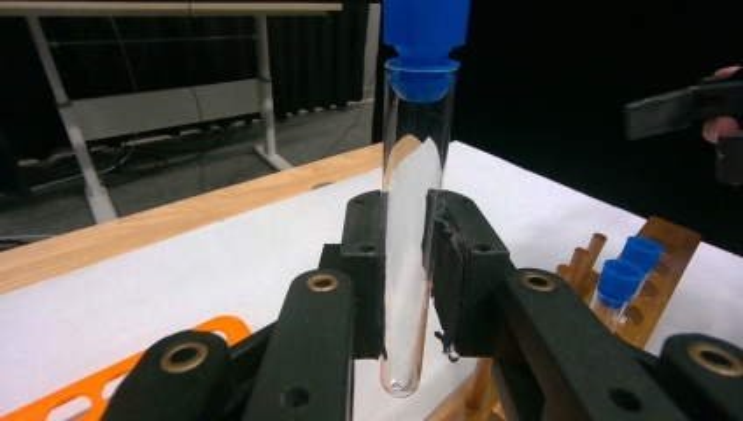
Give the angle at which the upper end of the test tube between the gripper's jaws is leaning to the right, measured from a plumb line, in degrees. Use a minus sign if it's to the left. -5
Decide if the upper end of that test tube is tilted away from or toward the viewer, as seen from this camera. Toward.
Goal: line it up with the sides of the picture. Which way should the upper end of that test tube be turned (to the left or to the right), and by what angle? Turn it 3 degrees left.
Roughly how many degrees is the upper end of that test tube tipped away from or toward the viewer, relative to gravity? 2 degrees away.
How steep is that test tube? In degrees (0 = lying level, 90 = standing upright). 85 degrees.
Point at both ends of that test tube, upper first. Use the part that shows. 417,61 and 402,396
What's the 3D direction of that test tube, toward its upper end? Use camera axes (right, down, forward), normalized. [-0.01, -0.88, -0.48]
